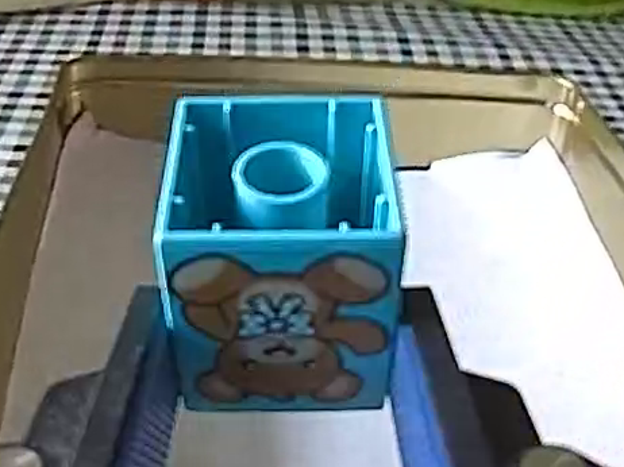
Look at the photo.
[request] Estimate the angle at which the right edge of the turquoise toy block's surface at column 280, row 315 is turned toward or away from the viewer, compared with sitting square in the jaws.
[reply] 1° toward the viewer
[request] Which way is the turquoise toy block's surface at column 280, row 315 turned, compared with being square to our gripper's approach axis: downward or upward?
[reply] downward
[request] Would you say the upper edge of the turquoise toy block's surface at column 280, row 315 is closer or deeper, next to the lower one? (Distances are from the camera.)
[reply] closer
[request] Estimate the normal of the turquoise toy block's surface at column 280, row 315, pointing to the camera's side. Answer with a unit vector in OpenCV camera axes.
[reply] (0.02, 0.64, -0.76)
